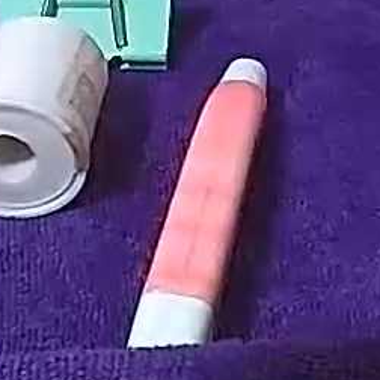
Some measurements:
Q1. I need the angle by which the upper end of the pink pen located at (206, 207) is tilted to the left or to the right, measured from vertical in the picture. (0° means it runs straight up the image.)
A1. To the right by 15°

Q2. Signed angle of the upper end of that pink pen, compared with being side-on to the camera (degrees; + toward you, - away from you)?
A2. -49

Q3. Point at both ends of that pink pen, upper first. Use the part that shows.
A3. (248, 59) and (167, 356)

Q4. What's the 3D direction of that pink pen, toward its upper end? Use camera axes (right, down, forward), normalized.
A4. x=0.18, y=-0.64, z=0.74

